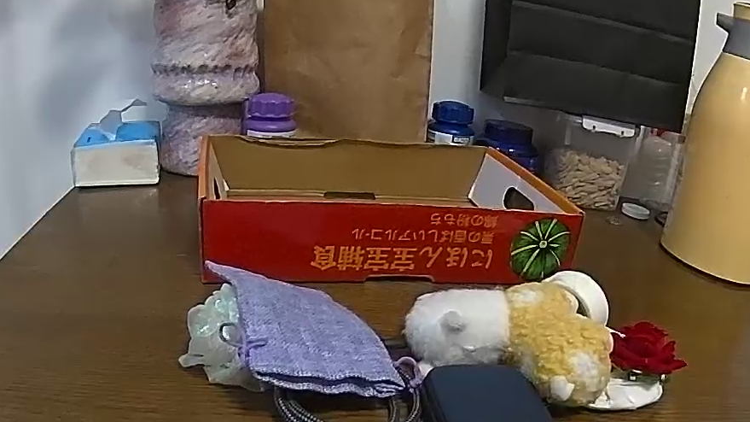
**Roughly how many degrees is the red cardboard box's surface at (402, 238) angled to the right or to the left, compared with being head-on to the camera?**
right by 16 degrees

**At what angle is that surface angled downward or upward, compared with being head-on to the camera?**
down by 26 degrees

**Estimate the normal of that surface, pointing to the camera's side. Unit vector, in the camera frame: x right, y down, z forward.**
[0.22, 0.38, -0.90]

